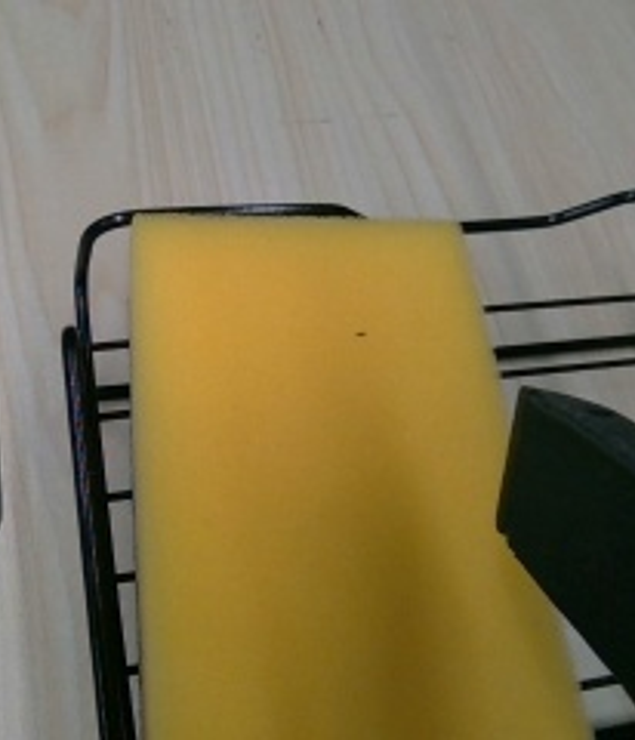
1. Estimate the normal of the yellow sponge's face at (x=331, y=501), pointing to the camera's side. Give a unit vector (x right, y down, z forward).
(0.26, -0.38, -0.89)
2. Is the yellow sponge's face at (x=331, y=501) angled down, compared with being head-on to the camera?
no
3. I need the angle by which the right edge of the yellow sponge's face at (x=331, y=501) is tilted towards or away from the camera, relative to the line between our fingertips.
4° away
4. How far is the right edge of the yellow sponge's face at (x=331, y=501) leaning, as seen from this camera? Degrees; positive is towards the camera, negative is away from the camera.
-17
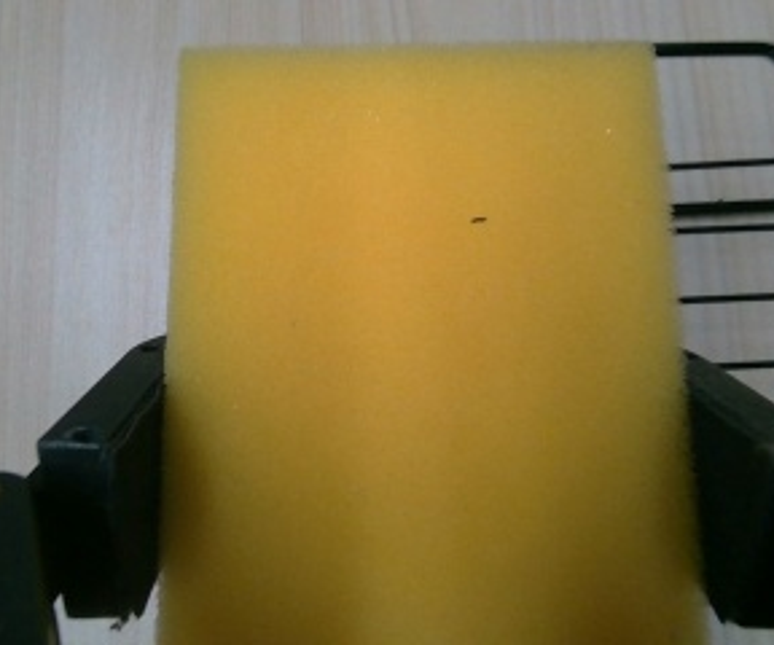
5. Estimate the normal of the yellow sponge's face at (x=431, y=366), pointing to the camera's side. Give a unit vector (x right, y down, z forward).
(0.05, -0.08, -1.00)
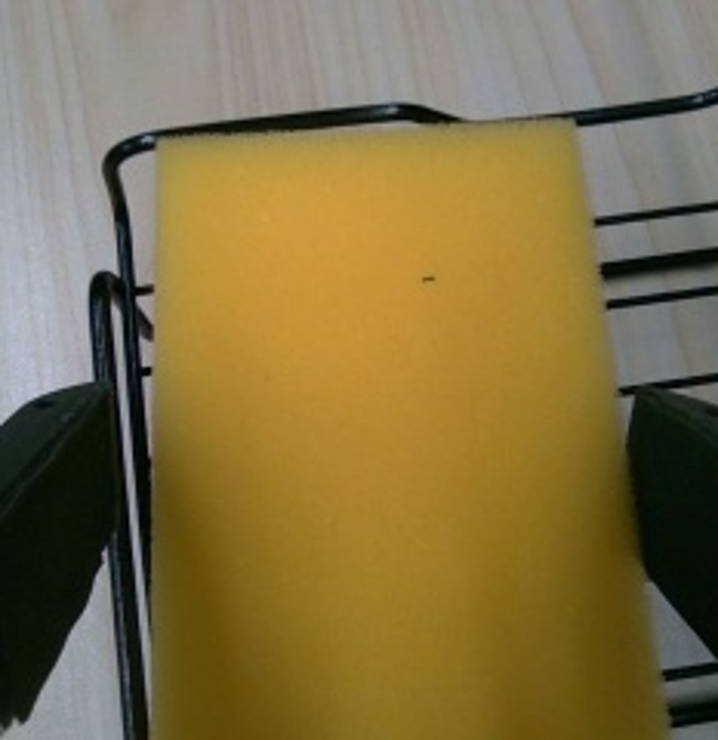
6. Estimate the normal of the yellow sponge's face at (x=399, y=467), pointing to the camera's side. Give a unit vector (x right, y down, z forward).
(0.06, -0.23, -0.97)
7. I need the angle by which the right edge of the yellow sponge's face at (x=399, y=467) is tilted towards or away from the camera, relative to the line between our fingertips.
2° towards
